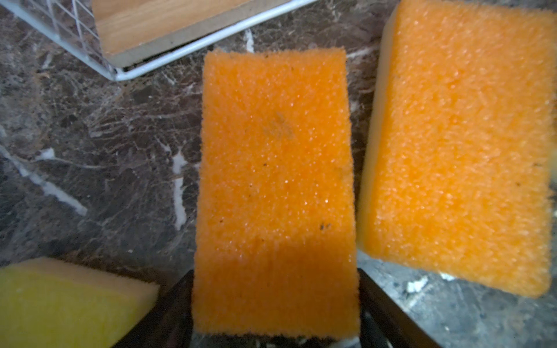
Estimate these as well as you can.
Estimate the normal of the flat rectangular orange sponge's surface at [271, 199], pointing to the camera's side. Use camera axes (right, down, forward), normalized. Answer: x=0.00, y=-0.11, z=-0.99
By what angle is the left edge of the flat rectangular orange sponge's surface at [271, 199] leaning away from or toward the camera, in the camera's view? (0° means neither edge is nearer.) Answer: 2 degrees away
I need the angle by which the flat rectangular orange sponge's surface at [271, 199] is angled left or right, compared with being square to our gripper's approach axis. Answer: 3 degrees left
